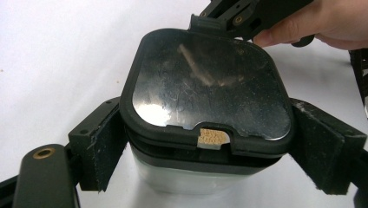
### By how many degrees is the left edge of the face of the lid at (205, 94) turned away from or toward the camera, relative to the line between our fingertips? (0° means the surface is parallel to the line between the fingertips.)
7° toward the camera

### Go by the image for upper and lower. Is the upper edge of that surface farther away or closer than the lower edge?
farther away

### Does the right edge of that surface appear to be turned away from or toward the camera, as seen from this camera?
away from the camera

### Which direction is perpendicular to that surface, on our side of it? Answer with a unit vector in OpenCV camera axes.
x=0.12, y=-0.54, z=-0.83

